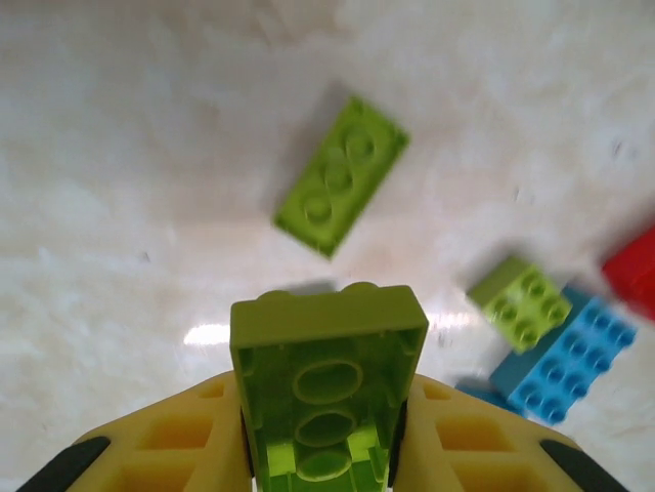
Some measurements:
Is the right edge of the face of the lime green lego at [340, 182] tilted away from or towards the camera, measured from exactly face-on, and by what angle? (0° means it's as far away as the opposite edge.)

away by 6°

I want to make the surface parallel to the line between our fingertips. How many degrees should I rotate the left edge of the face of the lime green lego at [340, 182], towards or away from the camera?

turn it away from the camera by 4°

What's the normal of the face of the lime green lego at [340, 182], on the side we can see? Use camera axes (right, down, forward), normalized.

x=0.08, y=0.23, z=-0.97

